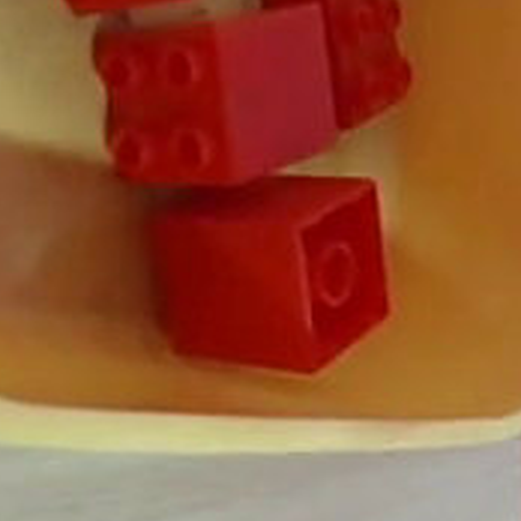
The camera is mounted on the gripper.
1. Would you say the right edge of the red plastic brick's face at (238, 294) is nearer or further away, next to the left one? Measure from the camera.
nearer
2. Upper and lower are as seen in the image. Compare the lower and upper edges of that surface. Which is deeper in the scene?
lower
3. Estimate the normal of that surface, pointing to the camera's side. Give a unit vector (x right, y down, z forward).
x=-0.59, y=0.33, z=-0.73
